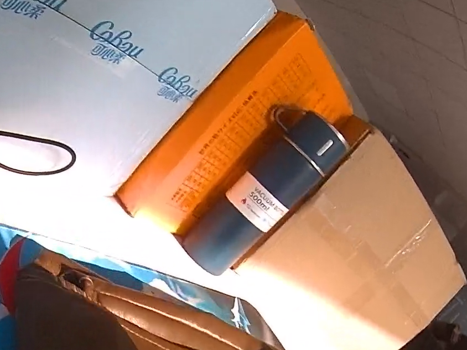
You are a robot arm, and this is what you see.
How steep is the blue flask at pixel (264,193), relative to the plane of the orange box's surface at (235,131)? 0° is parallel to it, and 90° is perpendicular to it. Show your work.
Ends: left (196,262); right (332,126)
Axis, right to left (right, down, forward): (-0.68, 0.72, 0.08)
Other normal: (0.59, 0.56, -0.58)
Result: 3°

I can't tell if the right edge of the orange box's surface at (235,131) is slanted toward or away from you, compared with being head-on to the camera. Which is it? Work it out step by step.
Normal (right, down, forward): (0.59, 0.56, -0.58)
Result: away from me

